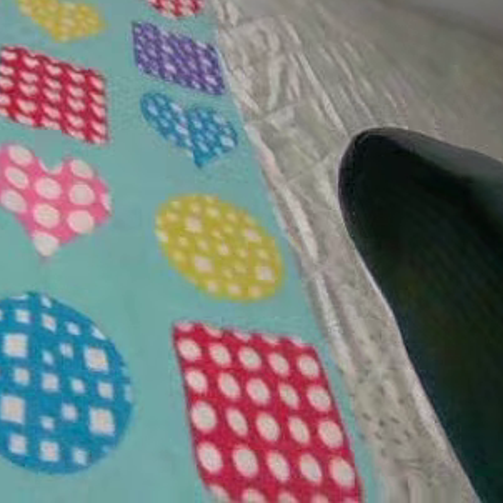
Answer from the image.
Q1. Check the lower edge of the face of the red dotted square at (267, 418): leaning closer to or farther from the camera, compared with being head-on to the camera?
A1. Closer to the camera.

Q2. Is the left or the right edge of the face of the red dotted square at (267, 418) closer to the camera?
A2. The left edge.

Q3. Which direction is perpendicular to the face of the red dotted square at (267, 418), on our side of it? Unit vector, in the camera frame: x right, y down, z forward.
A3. (0.47, -0.65, -0.59)

